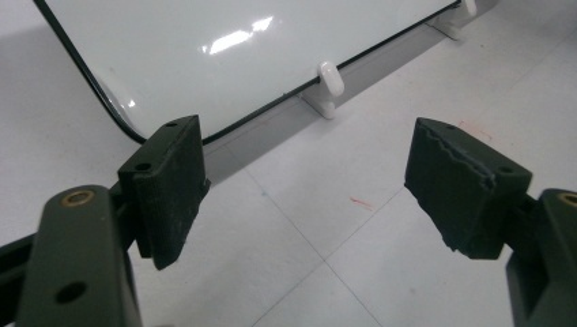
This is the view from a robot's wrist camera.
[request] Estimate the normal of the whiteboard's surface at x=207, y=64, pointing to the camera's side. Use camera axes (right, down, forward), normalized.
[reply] (0.48, 0.02, -0.88)
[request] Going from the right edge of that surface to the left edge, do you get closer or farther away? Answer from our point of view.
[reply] closer
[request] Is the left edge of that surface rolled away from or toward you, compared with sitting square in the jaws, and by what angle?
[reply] toward by 29 degrees
